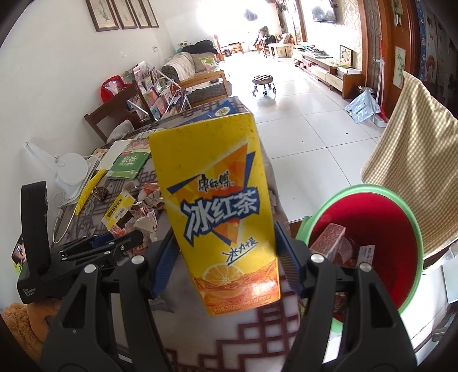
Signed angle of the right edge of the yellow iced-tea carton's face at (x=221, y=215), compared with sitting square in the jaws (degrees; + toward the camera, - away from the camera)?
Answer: -7
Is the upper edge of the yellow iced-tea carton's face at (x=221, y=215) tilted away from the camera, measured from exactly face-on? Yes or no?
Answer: no
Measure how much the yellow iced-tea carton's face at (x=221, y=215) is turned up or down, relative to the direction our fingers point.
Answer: 5° up
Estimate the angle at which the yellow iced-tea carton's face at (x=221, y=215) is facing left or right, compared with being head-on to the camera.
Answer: 6° right
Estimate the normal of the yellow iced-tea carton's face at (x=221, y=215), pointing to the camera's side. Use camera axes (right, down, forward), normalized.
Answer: x=0.13, y=0.20, z=-0.97
